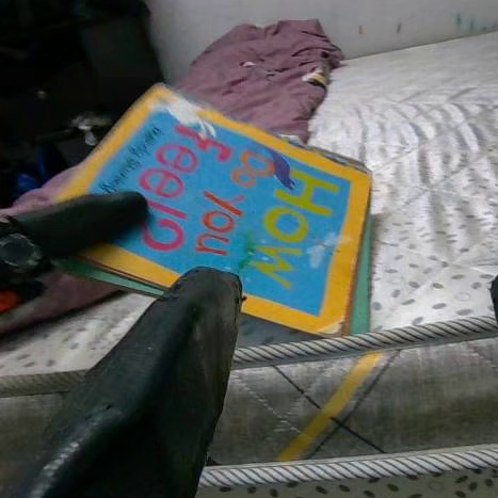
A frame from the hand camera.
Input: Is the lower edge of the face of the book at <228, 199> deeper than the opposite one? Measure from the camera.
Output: No
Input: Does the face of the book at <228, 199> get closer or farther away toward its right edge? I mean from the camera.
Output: Farther away
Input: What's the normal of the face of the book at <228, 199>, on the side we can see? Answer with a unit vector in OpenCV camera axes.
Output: (0.22, -0.50, -0.84)
